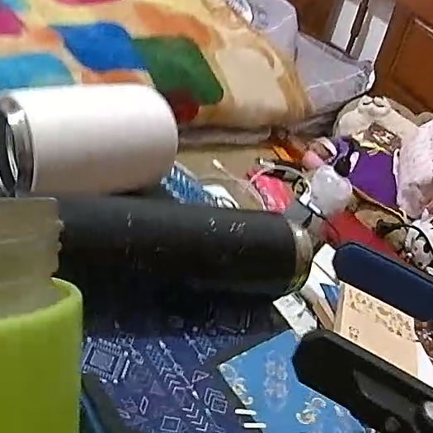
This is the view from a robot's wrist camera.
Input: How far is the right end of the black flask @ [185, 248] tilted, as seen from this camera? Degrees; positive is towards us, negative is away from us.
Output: -31
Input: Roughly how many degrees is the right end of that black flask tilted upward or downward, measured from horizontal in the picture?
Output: downward by 6°
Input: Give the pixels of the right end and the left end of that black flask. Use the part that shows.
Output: [312, 263] and [55, 235]
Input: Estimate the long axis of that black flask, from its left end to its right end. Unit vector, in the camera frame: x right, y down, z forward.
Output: x=0.84, y=0.11, z=0.53
